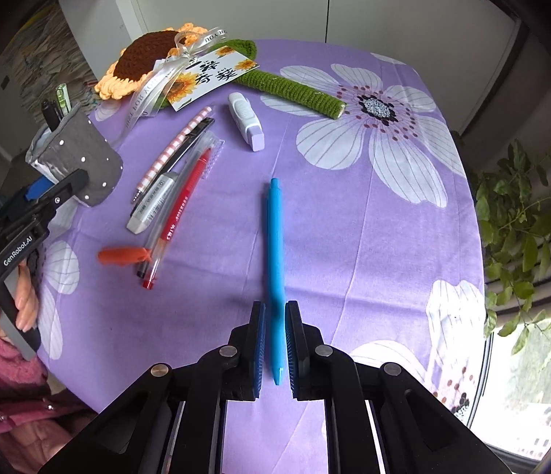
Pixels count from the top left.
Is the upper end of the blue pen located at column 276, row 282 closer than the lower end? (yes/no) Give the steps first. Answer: Ends: upper column 273, row 178; lower column 279, row 385
Axis, lower to upper (right, down, forward): [-0.03, -0.93, 0.38]
Result: No.
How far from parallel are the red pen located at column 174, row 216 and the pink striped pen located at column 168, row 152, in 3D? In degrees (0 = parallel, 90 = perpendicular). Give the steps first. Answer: Ends: upper column 210, row 148; lower column 146, row 288
Axis, lower to upper (right, down, forward): [0.28, -0.90, 0.34]
Other ends: upper column 210, row 106; lower column 131, row 202
Other axis, lower to upper: [0.44, -0.85, 0.30]
Result: 10 deg.
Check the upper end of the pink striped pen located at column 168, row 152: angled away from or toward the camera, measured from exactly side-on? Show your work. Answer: Ends: upper column 210, row 106; lower column 131, row 202
Axis, lower to upper (right, down, forward): [0.44, -0.85, 0.30]
Result: Away from the camera.
